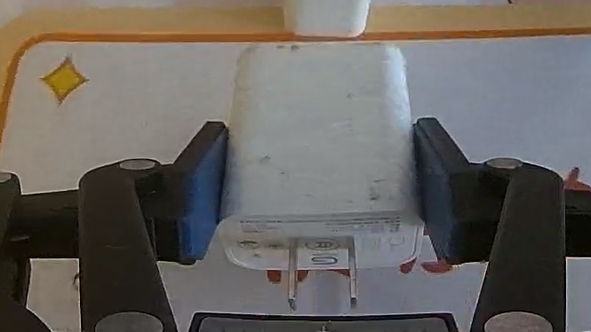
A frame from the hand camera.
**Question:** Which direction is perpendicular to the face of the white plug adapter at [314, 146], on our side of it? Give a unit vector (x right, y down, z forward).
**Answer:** (-0.07, -0.55, -0.84)

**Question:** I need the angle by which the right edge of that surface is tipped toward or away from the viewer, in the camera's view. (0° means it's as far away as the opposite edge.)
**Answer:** Toward the viewer by 3°.

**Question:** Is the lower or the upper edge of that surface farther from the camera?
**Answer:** The upper edge.

